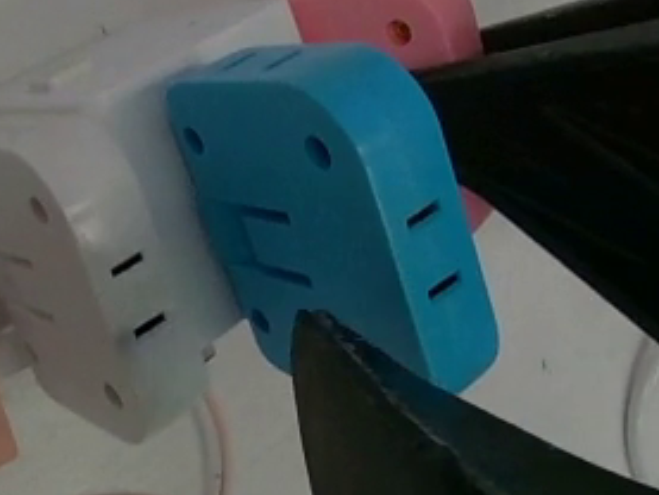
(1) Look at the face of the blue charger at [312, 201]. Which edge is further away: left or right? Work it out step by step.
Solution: Normal (right, down, forward): (-0.70, 0.46, -0.55)
Result: Left
